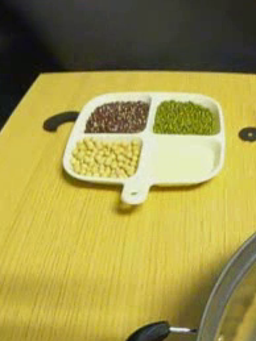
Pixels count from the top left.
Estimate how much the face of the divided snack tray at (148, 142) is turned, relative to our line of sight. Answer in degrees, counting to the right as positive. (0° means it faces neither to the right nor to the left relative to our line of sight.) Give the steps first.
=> Normal (right, down, forward): x=-0.07, y=-0.73, z=-0.68
Result: -3
